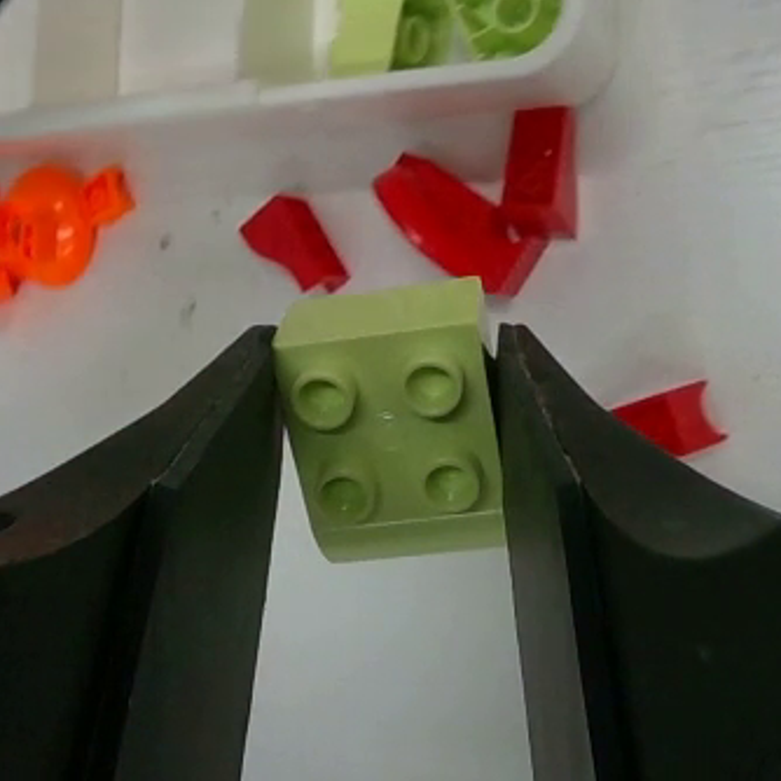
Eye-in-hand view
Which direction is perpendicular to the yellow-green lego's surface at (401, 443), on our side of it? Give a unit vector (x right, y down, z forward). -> x=-0.02, y=0.42, z=-0.91
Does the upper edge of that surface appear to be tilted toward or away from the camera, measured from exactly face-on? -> toward
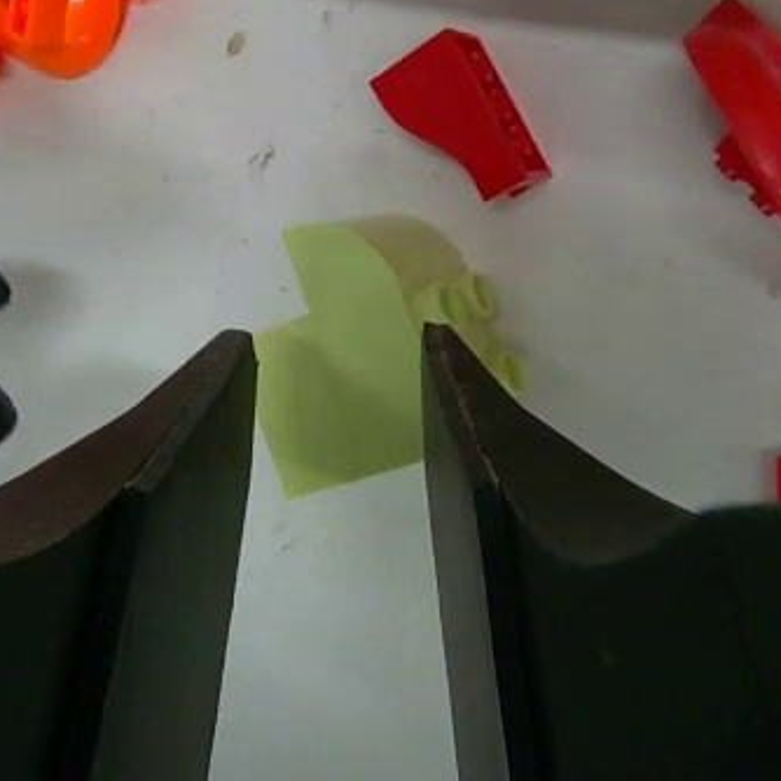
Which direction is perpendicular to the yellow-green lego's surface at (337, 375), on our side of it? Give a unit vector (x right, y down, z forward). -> x=-0.43, y=0.18, z=-0.89
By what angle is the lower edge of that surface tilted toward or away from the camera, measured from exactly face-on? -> away by 11 deg
